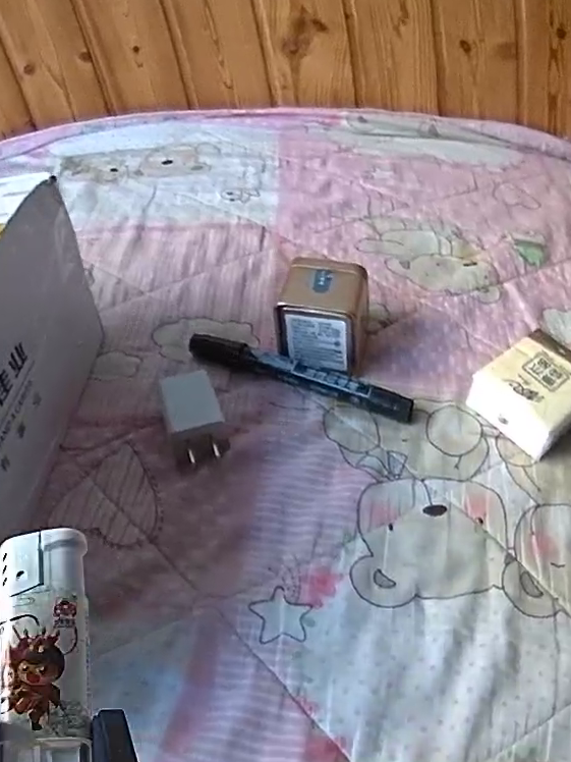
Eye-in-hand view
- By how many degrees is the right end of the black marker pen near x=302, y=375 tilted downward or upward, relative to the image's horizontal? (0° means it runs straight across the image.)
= 17° down.
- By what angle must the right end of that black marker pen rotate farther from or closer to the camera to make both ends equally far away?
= Turn it 16° farther from the camera.
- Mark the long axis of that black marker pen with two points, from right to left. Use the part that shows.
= x=413, y=412 and x=188, y=343
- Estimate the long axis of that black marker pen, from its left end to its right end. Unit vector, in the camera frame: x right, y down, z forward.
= x=0.92, y=0.26, z=-0.29
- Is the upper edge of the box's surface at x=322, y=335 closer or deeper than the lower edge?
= Closer.
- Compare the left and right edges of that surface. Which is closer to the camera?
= Right.
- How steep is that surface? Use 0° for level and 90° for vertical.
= 88°.
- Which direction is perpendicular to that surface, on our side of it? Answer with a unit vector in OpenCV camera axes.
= x=-0.25, y=0.63, z=-0.73
